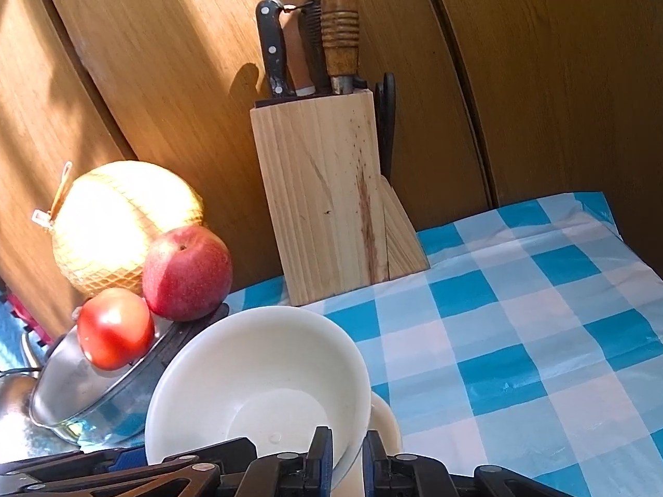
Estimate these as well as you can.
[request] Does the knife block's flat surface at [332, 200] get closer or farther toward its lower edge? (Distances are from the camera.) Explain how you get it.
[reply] Normal (right, down, forward): (-0.02, 0.45, -0.89)
Result: farther
